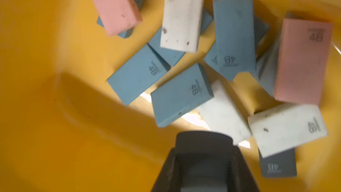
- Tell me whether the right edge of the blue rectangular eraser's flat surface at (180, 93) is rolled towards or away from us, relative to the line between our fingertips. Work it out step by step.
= Normal (right, down, forward): (-0.56, 0.00, -0.83)
Line between the fingertips: (0.99, 0.03, -0.16)
Result: towards
